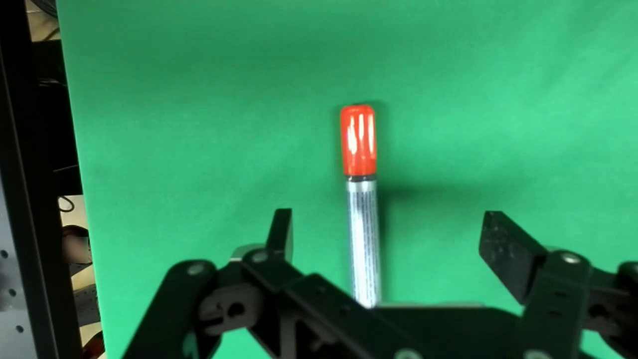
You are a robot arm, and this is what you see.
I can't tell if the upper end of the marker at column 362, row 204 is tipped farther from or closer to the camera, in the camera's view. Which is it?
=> closer
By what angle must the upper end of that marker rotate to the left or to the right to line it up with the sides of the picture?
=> turn it right by 3 deg
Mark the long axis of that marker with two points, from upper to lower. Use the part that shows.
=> column 357, row 104 and column 367, row 307
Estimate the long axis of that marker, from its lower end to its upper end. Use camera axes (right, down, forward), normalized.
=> x=-0.07, y=-0.97, z=-0.21
